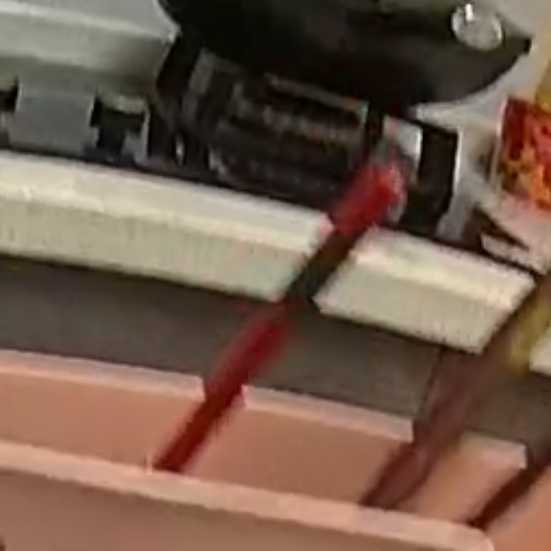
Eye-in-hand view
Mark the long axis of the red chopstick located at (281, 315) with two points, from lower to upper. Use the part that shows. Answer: (163, 472) and (401, 162)
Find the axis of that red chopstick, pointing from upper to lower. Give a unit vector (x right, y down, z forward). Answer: x=-0.56, y=0.79, z=0.25
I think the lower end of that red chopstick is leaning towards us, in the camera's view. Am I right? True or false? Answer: False.
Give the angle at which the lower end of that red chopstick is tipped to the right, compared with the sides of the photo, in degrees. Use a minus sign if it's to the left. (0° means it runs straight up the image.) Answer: -38
